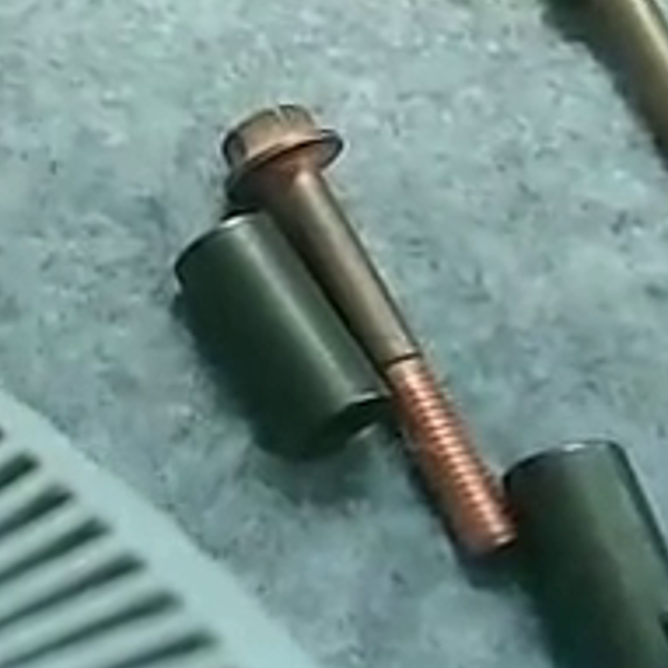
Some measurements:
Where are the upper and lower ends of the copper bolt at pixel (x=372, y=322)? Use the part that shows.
(x=253, y=115) and (x=501, y=549)
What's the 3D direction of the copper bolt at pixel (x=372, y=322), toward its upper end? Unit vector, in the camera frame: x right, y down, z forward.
[-0.45, -0.87, 0.19]
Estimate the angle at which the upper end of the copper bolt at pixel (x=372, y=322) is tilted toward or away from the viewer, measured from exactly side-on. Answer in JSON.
{"direction": "away", "degrees": 11}
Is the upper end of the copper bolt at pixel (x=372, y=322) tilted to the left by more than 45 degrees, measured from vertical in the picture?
no
